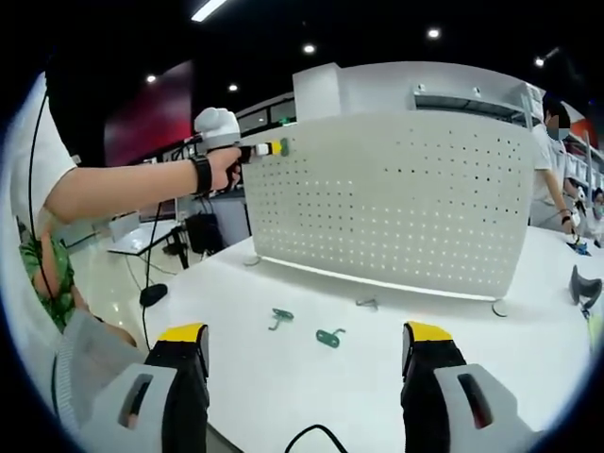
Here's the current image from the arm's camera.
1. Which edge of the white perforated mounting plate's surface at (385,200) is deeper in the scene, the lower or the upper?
Lower
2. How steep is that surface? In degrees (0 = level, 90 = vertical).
90°
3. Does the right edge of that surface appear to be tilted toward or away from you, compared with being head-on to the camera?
Toward
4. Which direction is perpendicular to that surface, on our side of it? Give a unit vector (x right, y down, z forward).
(-0.54, 0.31, -0.79)
